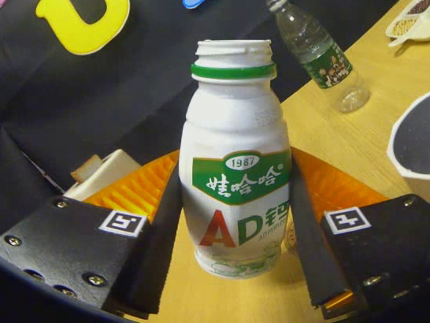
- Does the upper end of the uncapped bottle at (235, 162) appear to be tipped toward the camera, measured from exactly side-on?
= Yes
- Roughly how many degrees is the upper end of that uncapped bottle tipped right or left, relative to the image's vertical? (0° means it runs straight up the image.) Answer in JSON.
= {"direction": "left", "degrees": 3}
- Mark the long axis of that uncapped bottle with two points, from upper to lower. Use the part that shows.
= (229, 39) and (244, 279)
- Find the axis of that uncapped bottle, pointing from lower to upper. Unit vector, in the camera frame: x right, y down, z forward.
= [-0.05, -0.93, -0.35]
